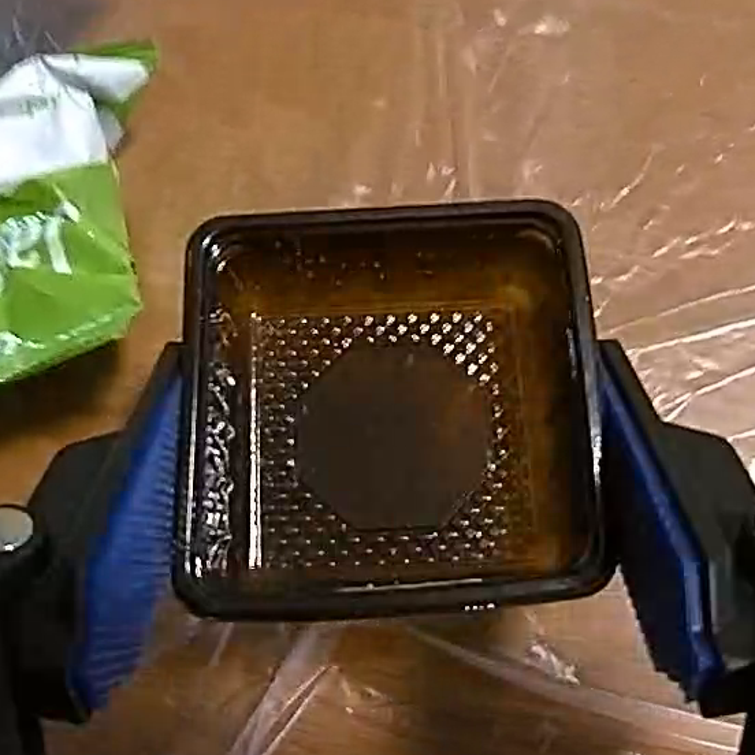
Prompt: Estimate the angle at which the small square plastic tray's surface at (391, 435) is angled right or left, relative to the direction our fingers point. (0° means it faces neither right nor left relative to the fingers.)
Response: Left by 4°

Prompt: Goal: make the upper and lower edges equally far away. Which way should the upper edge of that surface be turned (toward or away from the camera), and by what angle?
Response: Turn it toward the camera by 12°

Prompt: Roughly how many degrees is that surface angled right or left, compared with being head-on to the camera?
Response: Left by 3°

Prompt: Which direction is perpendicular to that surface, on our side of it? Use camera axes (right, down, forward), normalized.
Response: x=-0.06, y=-0.28, z=-0.96

